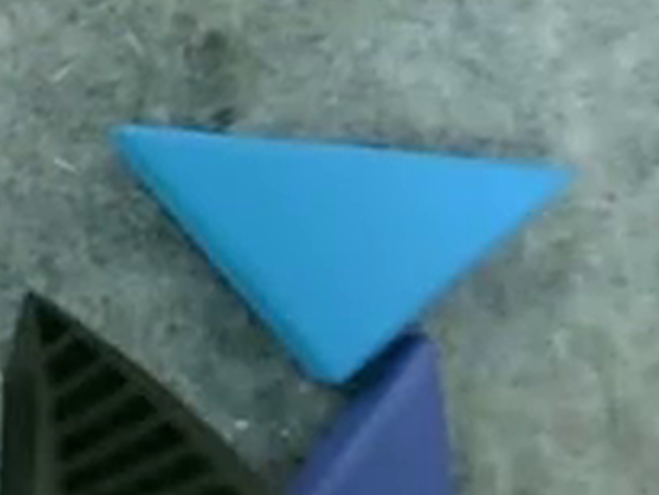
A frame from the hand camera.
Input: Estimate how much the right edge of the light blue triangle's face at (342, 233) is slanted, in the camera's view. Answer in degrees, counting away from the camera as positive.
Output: 20
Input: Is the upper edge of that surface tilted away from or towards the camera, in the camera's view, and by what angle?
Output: away by 7°
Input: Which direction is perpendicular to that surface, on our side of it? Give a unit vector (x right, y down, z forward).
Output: x=0.34, y=-0.10, z=-0.94
